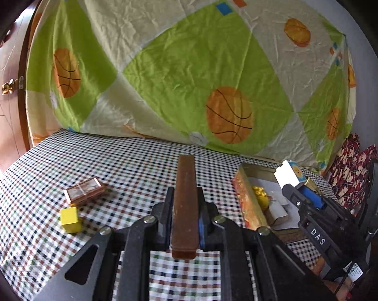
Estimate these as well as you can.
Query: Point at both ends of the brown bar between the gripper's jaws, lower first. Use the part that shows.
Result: (184, 259) and (186, 155)
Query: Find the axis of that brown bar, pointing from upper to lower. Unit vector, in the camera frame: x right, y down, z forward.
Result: x=0.00, y=0.48, z=-0.88
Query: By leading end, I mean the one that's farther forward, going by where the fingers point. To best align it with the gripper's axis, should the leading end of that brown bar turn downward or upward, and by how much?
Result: Turn it down by 15 deg.
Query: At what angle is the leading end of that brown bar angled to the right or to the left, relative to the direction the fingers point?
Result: Right by 2 deg.
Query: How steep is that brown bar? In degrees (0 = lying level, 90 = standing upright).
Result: 1 deg.
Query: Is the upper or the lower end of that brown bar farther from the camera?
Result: Upper.
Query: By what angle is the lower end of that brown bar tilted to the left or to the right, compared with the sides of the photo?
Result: Left by 1 deg.
